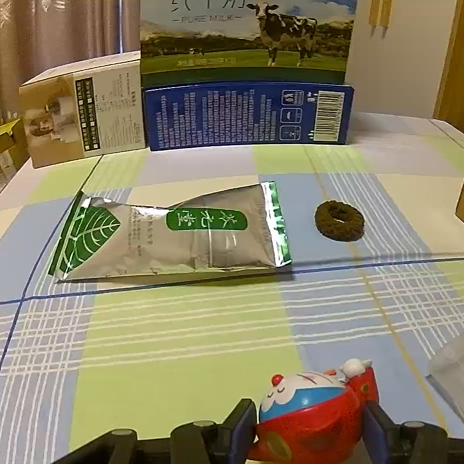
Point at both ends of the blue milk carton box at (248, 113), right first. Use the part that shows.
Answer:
(352, 113) and (145, 124)
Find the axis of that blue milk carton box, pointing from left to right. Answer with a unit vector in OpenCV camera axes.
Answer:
[1.00, -0.09, 0.01]
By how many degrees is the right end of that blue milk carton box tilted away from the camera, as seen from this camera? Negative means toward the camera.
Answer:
4
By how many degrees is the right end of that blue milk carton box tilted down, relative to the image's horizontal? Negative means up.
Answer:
-3
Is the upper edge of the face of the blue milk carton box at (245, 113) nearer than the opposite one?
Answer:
Yes.
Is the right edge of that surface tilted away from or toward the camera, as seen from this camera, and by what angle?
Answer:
Away by 4 degrees.
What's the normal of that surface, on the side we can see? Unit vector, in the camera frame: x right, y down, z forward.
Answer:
[0.05, 0.54, -0.84]
